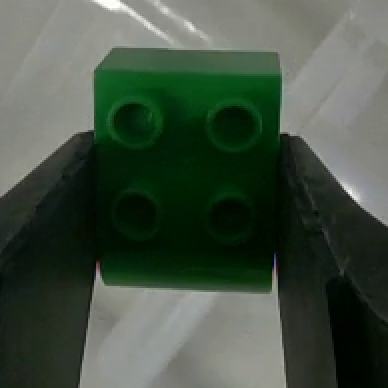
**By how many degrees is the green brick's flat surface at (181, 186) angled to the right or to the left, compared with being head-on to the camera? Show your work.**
Normal (right, down, forward): [-0.08, 0.32, -0.94]
Result: 6 deg to the left

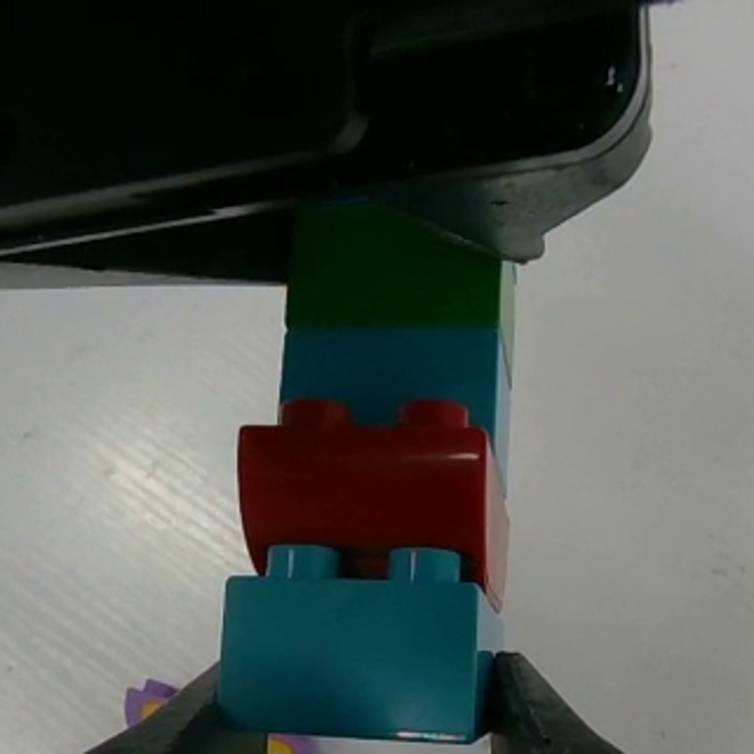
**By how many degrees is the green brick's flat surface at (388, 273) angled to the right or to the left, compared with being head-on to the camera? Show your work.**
Normal (right, down, forward): [-0.20, -0.34, -0.92]
Result: 12 deg to the left

